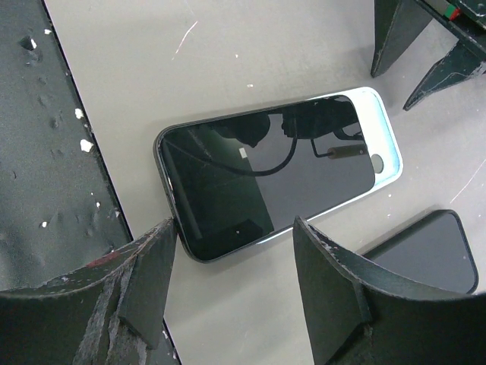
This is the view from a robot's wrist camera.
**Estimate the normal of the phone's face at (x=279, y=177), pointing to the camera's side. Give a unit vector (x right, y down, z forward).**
x=0.44, y=-0.07, z=-0.89

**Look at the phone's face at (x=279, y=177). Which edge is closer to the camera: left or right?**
left

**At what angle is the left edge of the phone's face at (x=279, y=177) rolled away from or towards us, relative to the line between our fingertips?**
25 degrees towards

